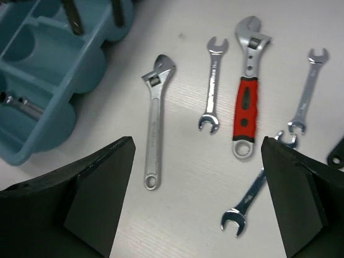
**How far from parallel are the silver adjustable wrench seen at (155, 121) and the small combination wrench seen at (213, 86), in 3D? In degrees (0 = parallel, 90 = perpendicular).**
7 degrees

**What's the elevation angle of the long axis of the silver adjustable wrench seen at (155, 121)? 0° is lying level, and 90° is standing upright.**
2 degrees

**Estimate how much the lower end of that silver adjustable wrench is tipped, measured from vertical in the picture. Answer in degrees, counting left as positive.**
3

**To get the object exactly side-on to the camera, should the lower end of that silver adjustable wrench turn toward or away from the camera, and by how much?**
turn it 16 degrees away from the camera

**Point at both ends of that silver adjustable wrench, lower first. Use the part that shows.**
(151, 190) and (159, 54)

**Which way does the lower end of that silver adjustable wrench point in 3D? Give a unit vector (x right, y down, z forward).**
x=-0.03, y=0.97, z=-0.23

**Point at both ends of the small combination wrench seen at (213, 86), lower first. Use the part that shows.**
(207, 133) and (218, 37)

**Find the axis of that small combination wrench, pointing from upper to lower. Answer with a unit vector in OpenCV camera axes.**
x=-0.15, y=0.97, z=-0.21

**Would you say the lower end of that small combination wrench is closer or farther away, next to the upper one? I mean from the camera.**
closer

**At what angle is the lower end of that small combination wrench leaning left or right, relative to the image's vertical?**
6 degrees left

